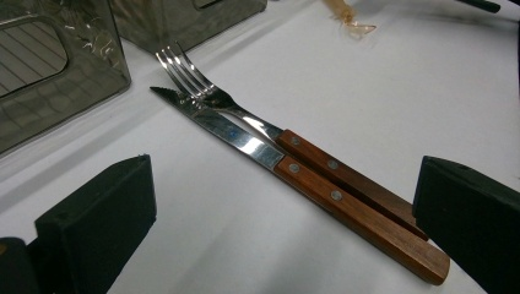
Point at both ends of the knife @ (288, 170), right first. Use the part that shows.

(448, 273) and (153, 83)

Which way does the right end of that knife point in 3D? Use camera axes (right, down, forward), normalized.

[0.80, 0.51, -0.33]

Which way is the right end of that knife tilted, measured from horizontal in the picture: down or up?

down

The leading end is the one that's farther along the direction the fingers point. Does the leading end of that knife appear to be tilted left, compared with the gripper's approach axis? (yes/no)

yes

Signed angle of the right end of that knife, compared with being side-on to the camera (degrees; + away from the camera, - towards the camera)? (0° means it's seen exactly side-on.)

-16

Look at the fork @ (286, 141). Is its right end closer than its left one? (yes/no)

yes

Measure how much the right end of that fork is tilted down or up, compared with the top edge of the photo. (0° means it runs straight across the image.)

32° down

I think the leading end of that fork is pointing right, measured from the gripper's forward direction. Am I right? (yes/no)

no

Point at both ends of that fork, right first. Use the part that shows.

(432, 231) and (152, 59)

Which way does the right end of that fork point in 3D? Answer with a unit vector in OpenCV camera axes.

[0.78, 0.51, -0.35]

